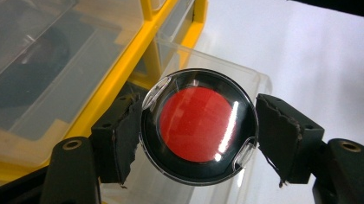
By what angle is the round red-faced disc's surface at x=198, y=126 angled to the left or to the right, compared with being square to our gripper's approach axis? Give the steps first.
Normal (right, down, forward): (0.00, -0.34, -0.94)
Fingers: (-0.01, -0.31, 0.95)
Result: 0°

